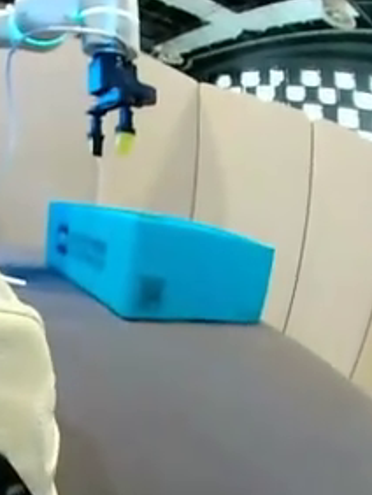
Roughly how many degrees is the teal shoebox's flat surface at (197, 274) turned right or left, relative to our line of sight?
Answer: 41 degrees right.
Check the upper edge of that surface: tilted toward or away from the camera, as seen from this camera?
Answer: Toward the camera.
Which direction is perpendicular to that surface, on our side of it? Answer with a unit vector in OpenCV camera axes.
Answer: [0.61, 0.19, -0.76]
